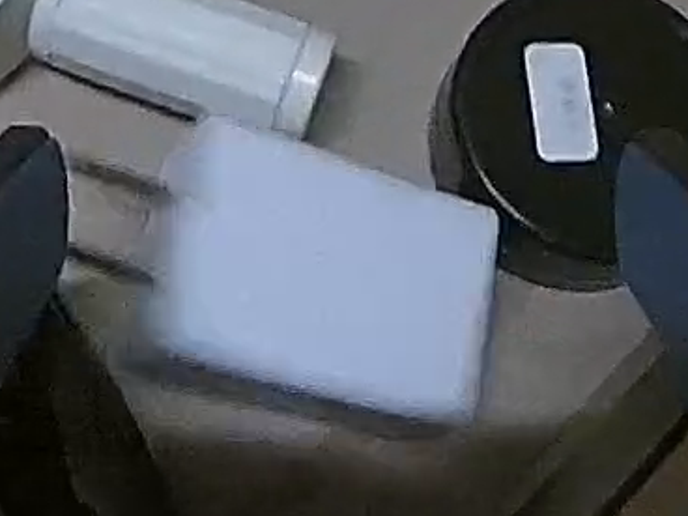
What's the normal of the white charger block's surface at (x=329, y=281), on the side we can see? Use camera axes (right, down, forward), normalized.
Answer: [0.21, -0.19, -0.96]
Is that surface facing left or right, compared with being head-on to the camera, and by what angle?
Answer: 12 degrees right.
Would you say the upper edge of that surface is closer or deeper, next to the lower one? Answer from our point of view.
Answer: Deeper.
